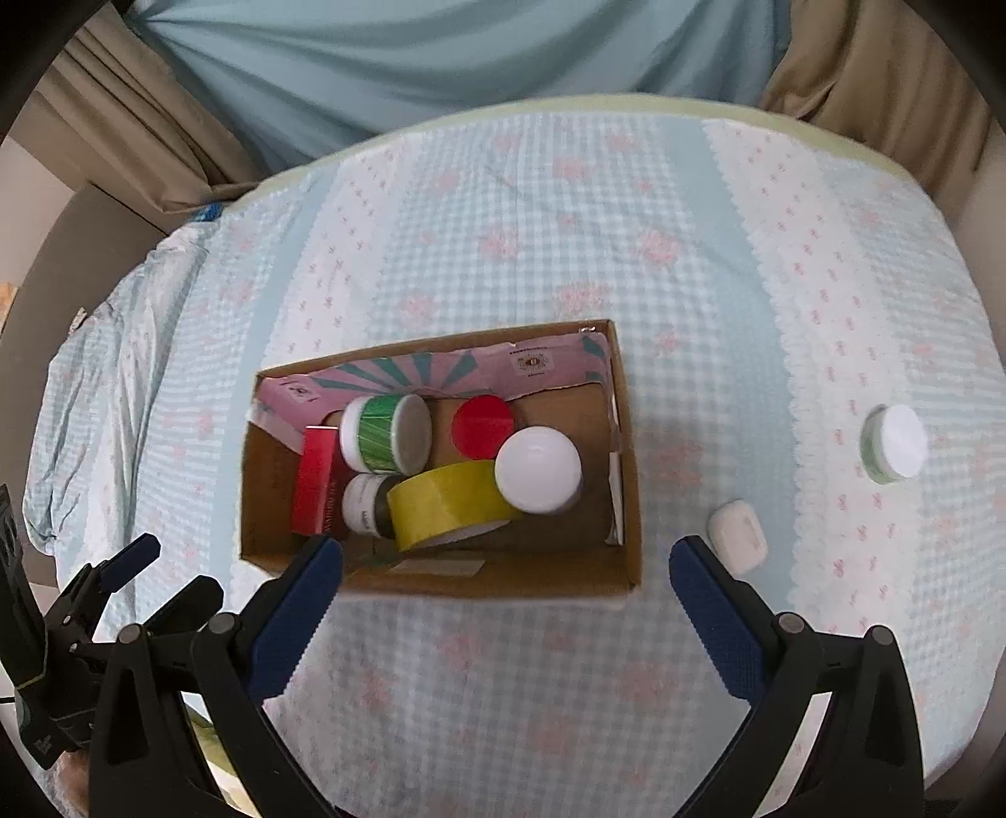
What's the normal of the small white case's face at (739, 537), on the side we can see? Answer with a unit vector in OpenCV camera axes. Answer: [-0.29, -0.31, -0.91]
